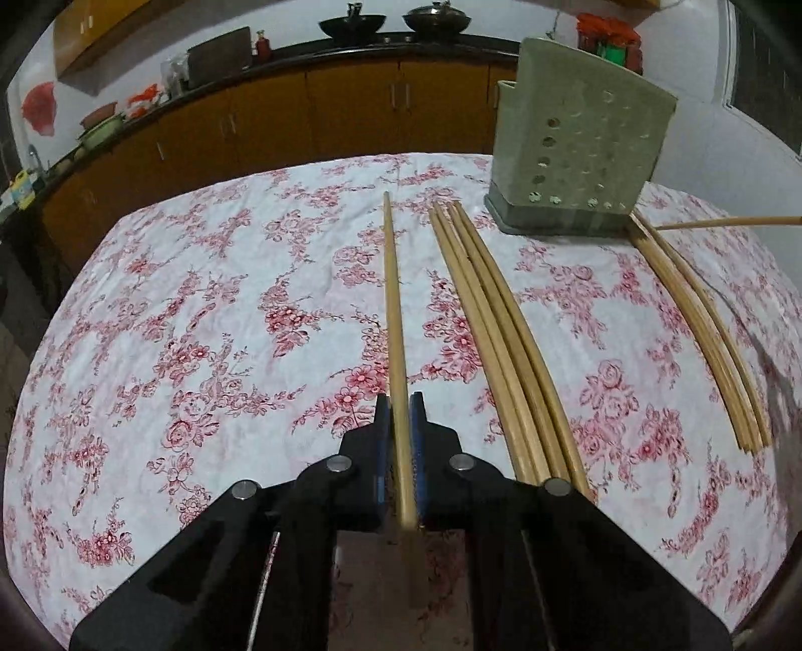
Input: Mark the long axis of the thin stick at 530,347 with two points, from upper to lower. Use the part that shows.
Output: 455,202 and 585,499
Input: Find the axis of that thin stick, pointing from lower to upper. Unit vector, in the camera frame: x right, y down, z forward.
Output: x=-0.15, y=-0.78, z=0.61
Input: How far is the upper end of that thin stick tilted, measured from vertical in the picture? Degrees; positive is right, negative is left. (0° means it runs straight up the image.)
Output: -24
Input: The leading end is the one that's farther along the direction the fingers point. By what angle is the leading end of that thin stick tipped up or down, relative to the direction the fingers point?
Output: 36 degrees up
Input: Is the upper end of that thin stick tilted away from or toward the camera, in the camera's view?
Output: away from the camera
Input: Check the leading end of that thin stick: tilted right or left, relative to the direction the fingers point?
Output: left
